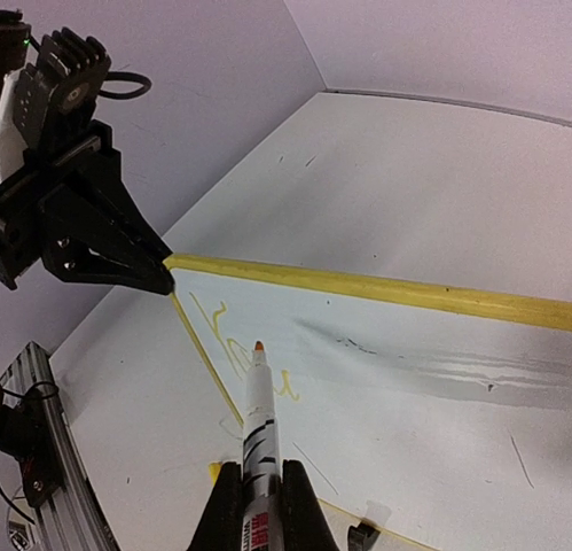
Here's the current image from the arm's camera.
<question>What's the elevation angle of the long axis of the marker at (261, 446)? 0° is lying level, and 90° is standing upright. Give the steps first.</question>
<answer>Ends: upper (259, 341); lower (263, 550)
Axis, lower to upper (right, down, forward): (-0.07, -0.46, 0.88)
Up: (-0.42, -0.60, -0.68)
Result: 17°</answer>
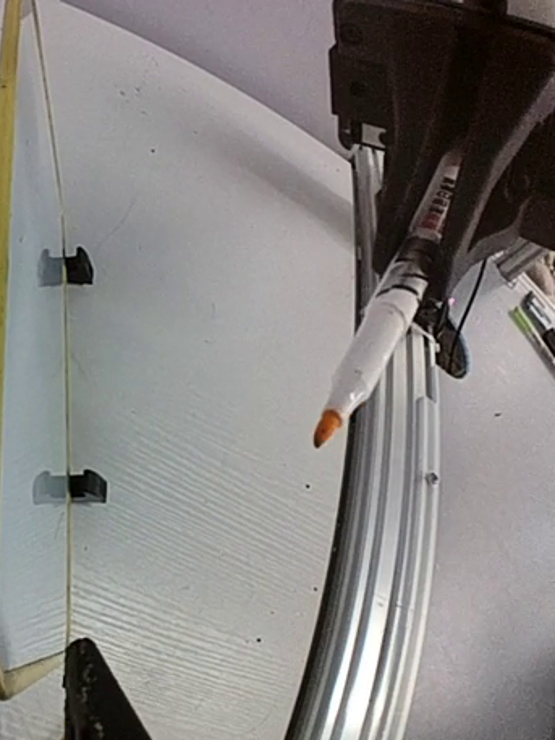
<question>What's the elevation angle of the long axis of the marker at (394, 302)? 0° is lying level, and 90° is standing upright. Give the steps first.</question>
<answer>Ends: upper (456, 148); lower (318, 448)
Axis, lower to upper (right, down, forward): (0.47, -0.69, 0.55)
Up: (0.60, -0.43, -0.68)
Result: 12°</answer>
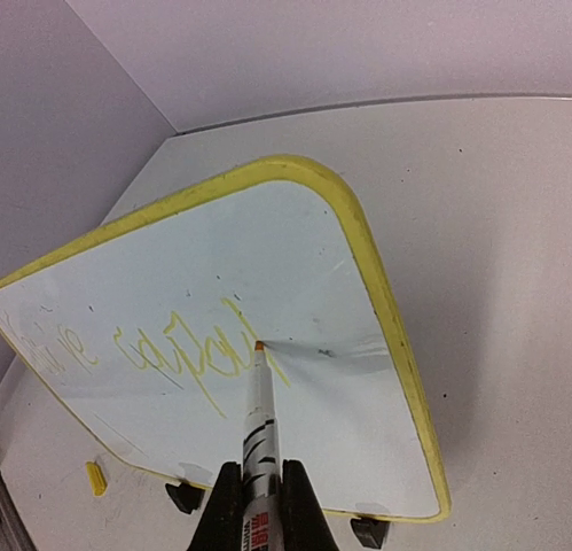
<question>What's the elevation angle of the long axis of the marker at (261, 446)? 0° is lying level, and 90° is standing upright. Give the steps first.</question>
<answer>Ends: upper (259, 341); lower (263, 550)
Axis, lower to upper (right, down, forward): (-0.07, -0.36, 0.93)
Up: (-0.47, -0.55, -0.69)
Result: 24°</answer>
